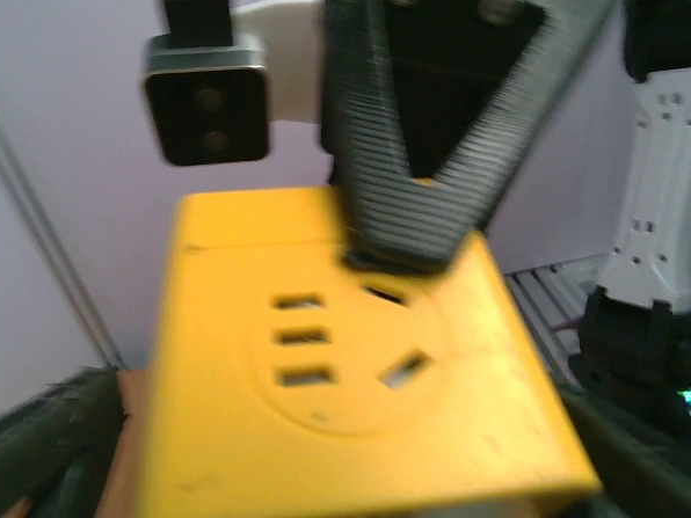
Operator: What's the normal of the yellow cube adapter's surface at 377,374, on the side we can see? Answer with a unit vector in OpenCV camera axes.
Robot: x=0.03, y=-0.58, z=-0.81
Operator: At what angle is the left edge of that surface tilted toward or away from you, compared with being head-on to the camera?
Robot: toward by 6 degrees
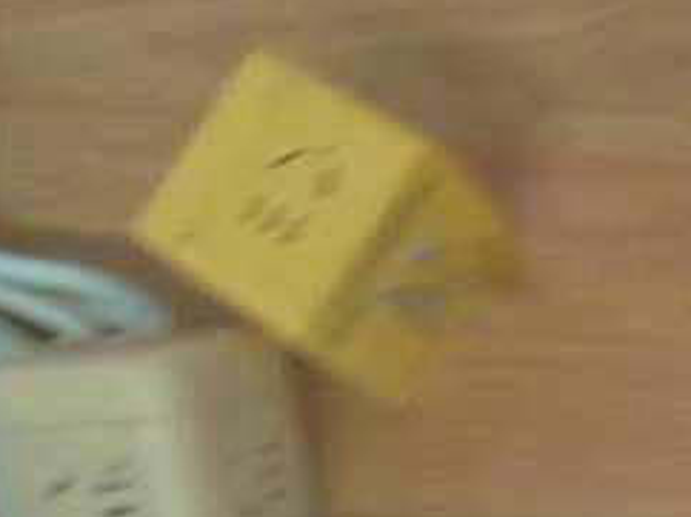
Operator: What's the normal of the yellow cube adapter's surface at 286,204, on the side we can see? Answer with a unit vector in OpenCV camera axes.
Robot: x=-0.46, y=-0.38, z=-0.80
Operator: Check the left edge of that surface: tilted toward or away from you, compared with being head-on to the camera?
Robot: away
